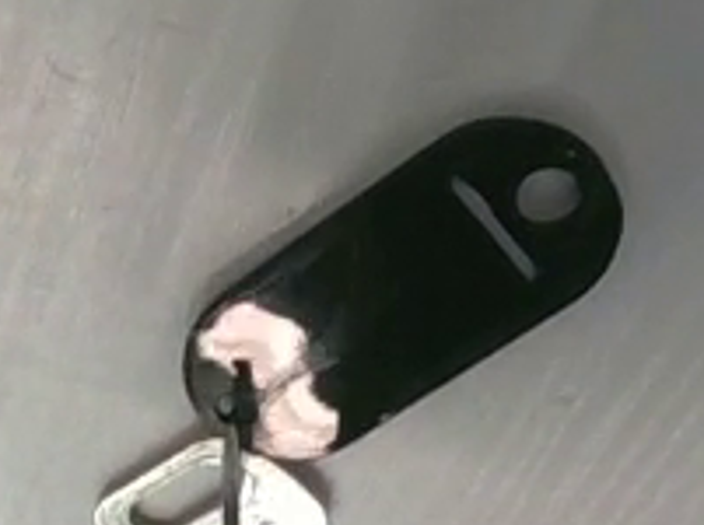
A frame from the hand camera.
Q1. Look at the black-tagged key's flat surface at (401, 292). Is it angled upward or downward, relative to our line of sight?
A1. down

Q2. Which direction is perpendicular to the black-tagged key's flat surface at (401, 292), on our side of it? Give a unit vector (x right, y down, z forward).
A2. [-0.05, 0.46, -0.89]

